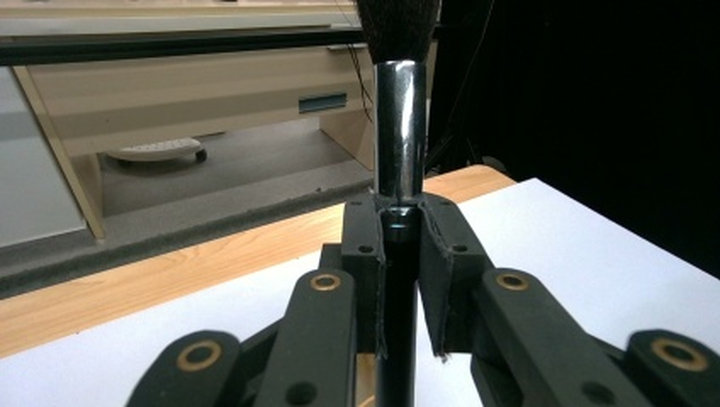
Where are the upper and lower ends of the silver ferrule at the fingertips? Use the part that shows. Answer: (398, 61) and (401, 206)
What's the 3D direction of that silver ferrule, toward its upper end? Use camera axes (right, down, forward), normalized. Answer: (-0.04, -0.98, -0.20)
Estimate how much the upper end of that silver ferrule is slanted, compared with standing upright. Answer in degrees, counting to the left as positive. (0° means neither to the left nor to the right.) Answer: 8
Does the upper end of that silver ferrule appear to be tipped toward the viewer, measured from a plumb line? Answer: Nope.
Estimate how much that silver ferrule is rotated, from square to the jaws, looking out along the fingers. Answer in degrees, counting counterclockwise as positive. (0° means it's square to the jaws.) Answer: 2
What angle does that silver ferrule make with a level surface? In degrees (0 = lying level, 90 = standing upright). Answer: 68°.
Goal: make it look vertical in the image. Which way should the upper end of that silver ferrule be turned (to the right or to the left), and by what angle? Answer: Turn it 1° to the right.
